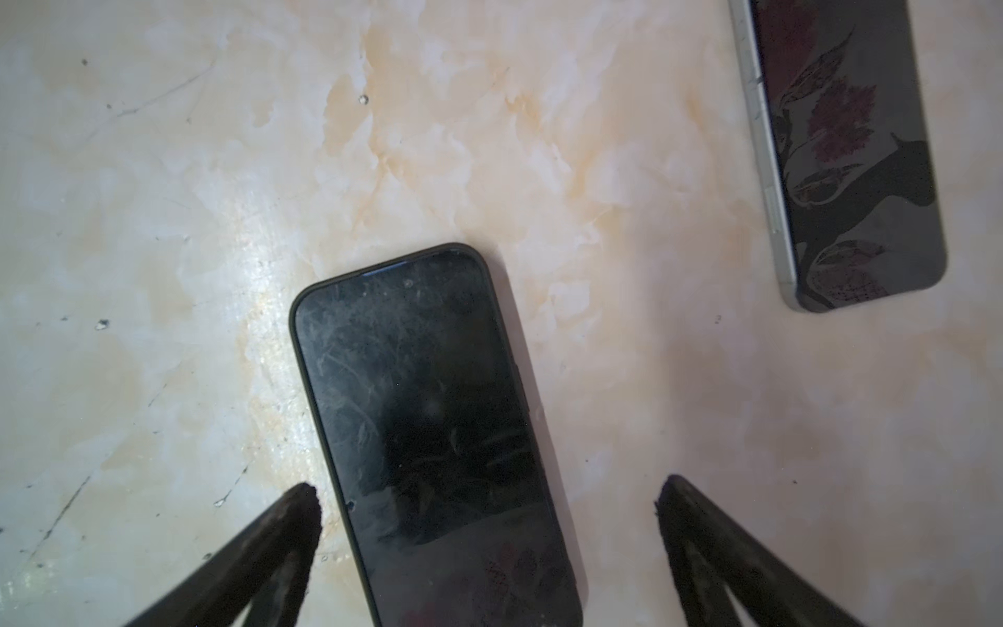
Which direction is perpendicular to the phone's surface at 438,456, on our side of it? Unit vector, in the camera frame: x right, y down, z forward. x=0.11, y=0.06, z=-0.99
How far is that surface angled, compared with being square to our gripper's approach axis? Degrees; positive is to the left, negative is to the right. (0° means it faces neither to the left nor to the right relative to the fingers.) -3
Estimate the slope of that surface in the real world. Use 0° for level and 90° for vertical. 2 degrees
